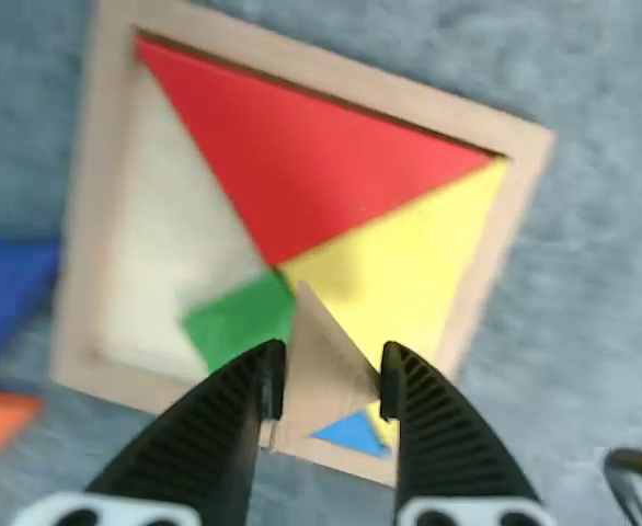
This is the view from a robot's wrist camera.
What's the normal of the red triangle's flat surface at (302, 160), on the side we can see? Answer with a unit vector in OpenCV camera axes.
x=-0.07, y=0.29, z=-0.95
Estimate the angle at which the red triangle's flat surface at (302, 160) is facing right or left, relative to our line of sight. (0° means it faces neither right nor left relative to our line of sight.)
6 degrees left
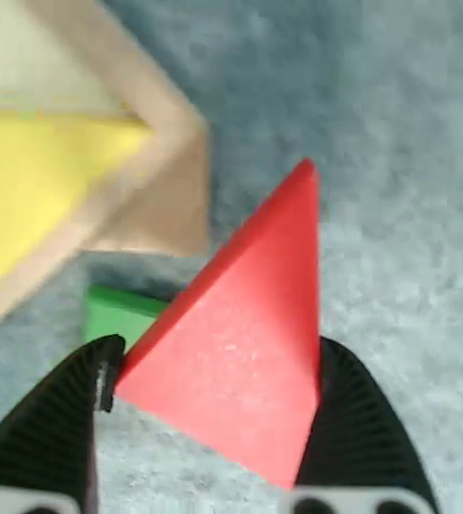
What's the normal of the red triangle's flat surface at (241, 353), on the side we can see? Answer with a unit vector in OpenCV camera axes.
x=0.08, y=0.41, z=-0.91
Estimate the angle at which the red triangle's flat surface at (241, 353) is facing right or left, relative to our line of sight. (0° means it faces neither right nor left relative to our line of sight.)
7 degrees right
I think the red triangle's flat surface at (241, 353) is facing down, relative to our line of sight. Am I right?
yes
